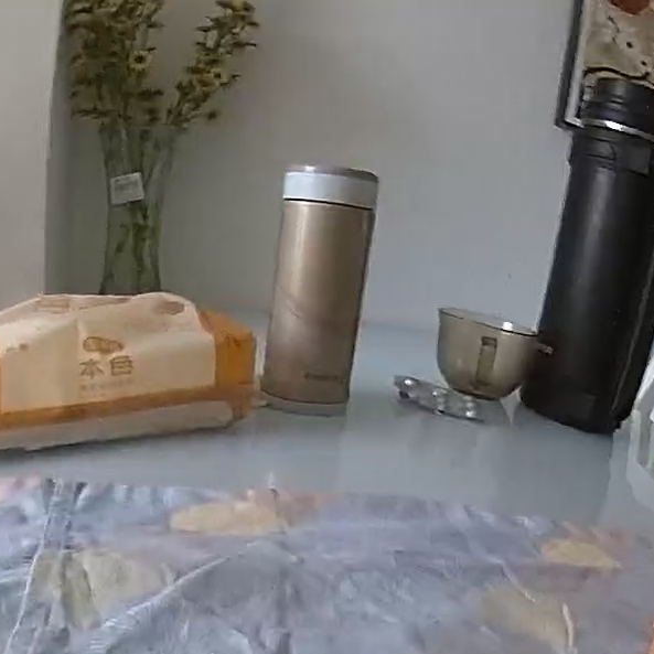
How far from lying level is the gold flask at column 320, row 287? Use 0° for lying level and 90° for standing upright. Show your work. Ends: upper column 339, row 166; lower column 301, row 411
Axis, lower to upper (right, down, forward): (0.16, -0.98, -0.12)
Up: (0.14, -0.98, -0.15)
Result: 88 deg
